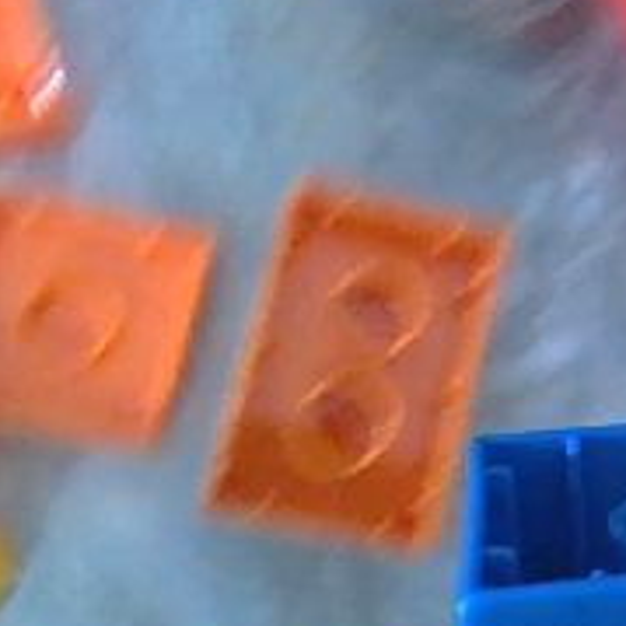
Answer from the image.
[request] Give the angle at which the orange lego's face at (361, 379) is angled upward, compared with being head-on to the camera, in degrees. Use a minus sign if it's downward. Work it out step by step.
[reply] Normal (right, down, forward): x=0.04, y=-0.13, z=-0.99
Result: 5
